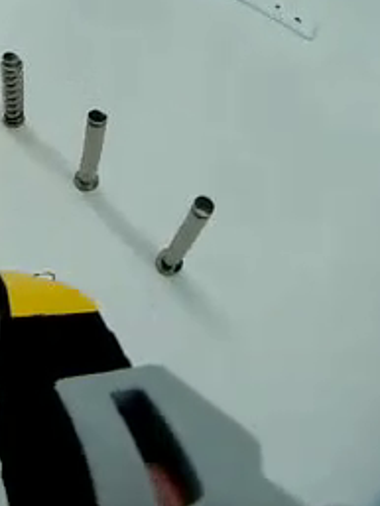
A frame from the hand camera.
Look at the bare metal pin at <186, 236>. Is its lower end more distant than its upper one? Yes.
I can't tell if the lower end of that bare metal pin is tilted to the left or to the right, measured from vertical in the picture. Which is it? To the left.
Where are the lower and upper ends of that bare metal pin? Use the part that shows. <161, 272> and <208, 198>
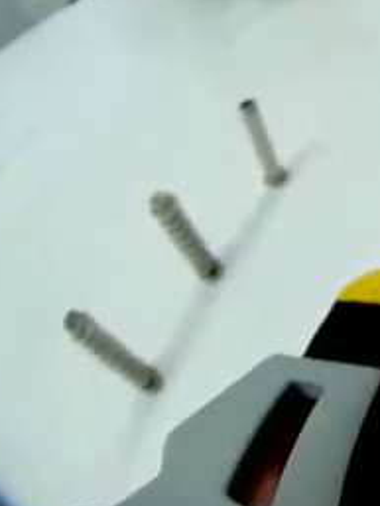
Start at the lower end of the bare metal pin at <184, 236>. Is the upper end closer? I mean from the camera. Yes.
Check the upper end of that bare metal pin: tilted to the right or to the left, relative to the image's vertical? To the left.
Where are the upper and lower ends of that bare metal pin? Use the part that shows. <156, 192> and <216, 278>
